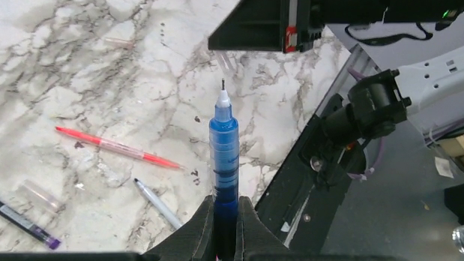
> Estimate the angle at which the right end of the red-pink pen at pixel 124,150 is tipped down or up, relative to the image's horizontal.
18° down
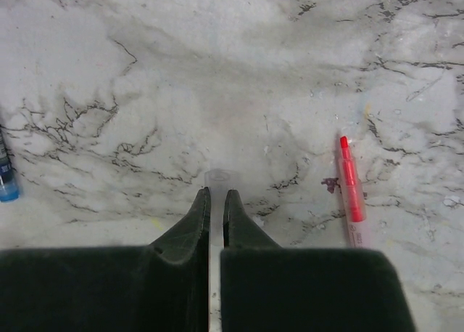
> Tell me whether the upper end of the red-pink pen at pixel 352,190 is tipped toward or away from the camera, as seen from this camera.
toward
